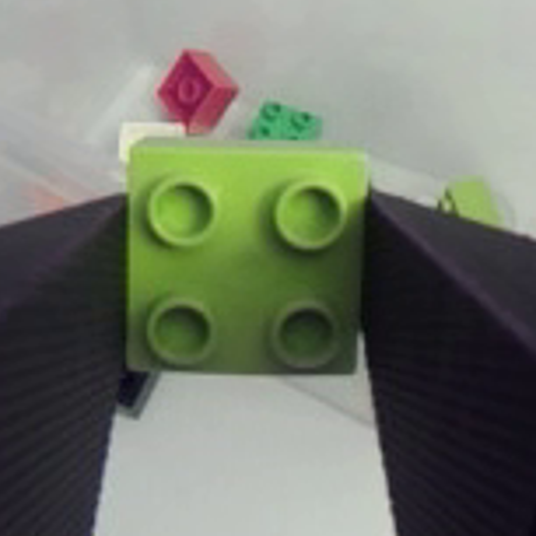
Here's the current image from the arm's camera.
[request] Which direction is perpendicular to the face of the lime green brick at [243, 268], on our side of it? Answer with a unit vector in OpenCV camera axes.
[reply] [0.03, 0.28, -0.96]
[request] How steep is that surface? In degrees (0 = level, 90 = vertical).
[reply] 42 deg.
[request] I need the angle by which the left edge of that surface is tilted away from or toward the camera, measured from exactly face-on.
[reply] 0 deg.
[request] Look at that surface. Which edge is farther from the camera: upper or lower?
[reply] The lower edge.
